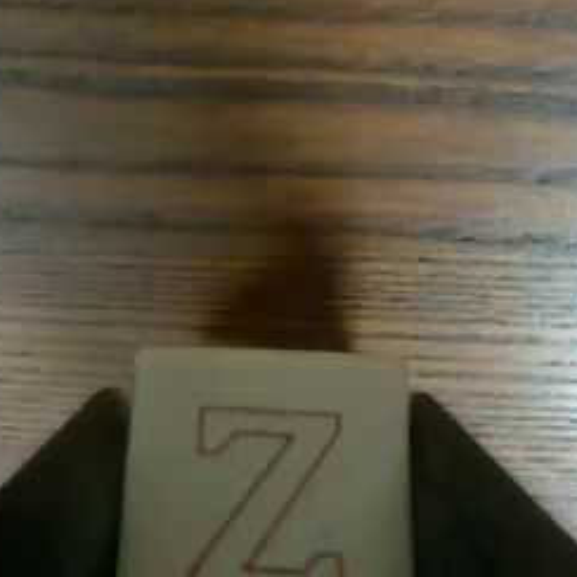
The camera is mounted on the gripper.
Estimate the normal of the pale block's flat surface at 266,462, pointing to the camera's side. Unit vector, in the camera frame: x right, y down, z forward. x=0.03, y=-0.31, z=-0.95
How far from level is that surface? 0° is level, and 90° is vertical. 48 degrees
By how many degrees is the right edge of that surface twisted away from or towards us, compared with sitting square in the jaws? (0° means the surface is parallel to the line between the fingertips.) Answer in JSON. {"direction": "none", "degrees": 0}
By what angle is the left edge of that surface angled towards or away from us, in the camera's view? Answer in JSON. {"direction": "none", "degrees": 0}
